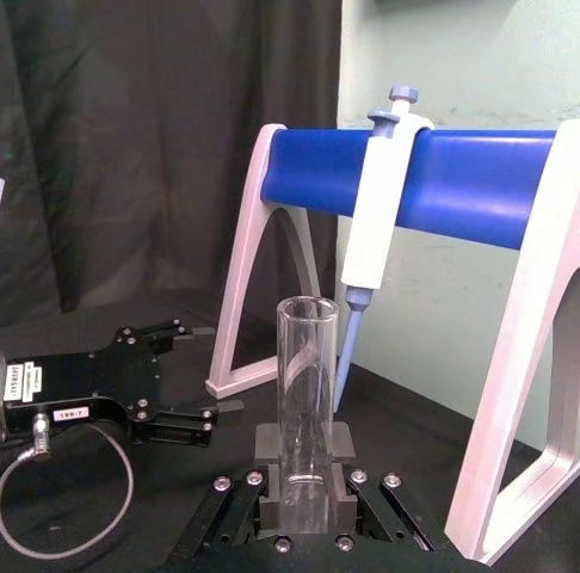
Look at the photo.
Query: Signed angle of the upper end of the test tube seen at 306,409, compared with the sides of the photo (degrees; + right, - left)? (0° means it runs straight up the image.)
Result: 2
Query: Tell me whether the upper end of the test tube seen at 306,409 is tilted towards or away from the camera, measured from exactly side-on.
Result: towards
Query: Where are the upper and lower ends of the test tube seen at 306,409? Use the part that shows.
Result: 309,296 and 302,534
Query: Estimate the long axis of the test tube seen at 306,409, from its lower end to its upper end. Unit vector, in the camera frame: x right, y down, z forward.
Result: [0.02, -0.96, -0.28]
